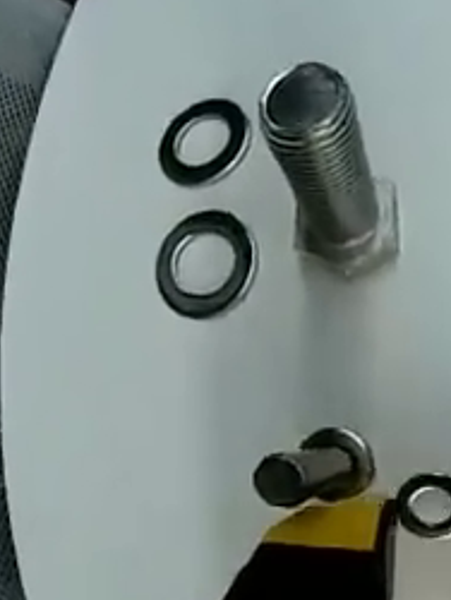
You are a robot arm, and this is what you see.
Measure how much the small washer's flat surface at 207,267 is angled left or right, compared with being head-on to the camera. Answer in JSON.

{"direction": "left", "degrees": 26}

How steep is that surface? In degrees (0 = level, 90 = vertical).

0°.

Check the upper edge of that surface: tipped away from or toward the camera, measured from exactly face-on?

Away.

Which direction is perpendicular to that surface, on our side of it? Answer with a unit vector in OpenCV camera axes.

[-0.39, -0.25, -0.89]

